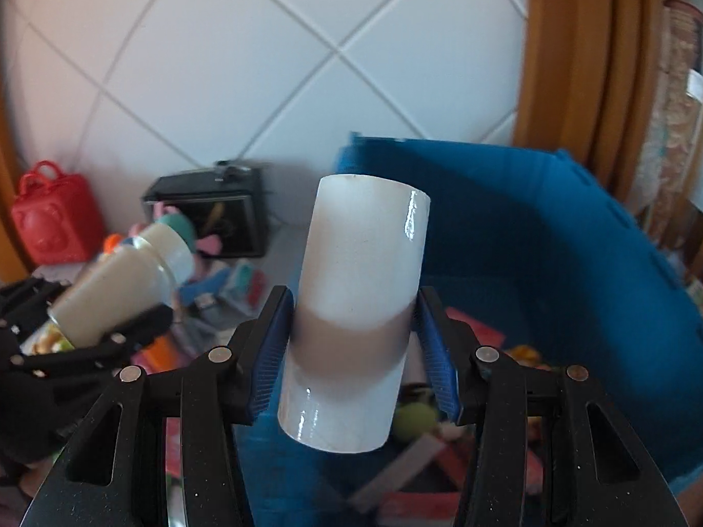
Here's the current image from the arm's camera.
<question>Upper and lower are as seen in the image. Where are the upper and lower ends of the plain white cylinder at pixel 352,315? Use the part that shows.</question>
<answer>374,176 and 329,451</answer>
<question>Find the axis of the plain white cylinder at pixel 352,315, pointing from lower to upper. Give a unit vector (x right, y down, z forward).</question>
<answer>x=0.16, y=-0.99, z=0.02</answer>
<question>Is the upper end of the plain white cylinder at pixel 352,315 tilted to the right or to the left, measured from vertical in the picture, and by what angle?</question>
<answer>Right by 9°.</answer>
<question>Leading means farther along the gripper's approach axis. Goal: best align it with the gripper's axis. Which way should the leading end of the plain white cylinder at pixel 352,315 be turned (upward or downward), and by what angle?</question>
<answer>Turn it down by 65°.</answer>
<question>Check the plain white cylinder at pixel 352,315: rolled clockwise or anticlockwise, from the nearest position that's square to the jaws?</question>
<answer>Clockwise.</answer>
